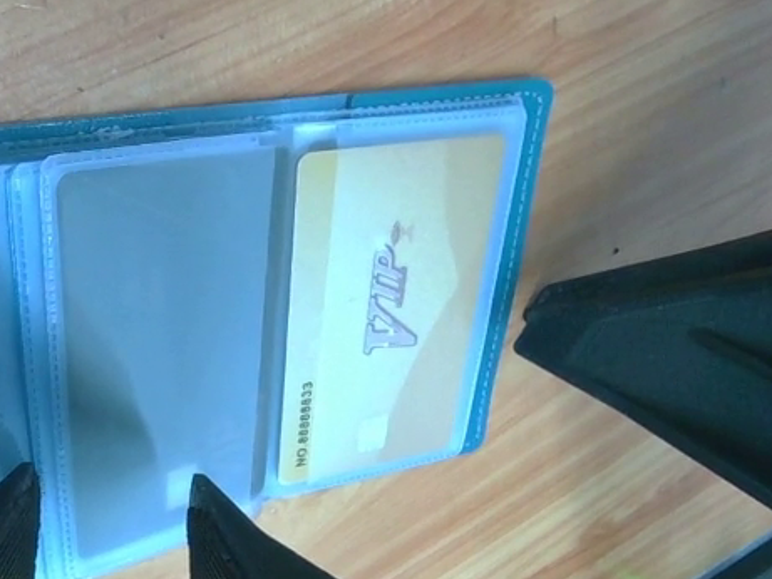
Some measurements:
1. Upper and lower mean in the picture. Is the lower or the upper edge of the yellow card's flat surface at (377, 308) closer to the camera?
The upper edge
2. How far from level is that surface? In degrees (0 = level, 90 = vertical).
1 deg
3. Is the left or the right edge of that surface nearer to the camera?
The left edge
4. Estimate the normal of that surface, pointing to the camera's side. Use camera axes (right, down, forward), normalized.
x=0.65, y=0.31, z=-0.70
